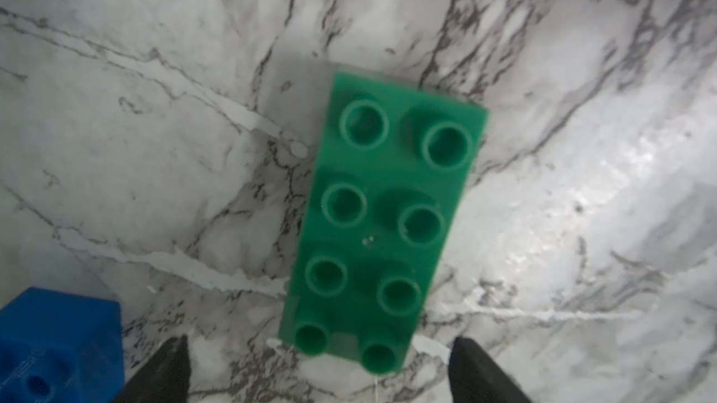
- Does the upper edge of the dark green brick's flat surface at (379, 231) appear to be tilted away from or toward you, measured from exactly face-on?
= Toward me
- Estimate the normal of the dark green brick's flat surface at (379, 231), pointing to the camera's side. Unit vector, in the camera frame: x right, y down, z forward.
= [0.01, 0.40, -0.92]
